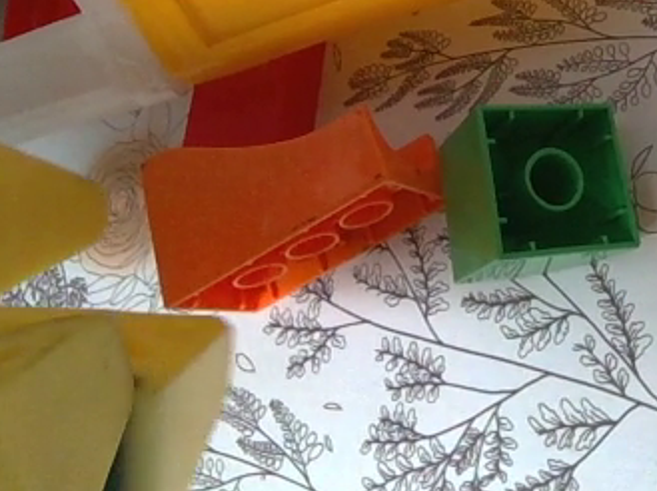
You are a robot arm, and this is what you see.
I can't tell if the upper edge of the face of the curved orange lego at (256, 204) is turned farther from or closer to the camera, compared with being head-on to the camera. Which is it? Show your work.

Normal (right, down, forward): (-0.59, -0.10, -0.80)
Result: farther

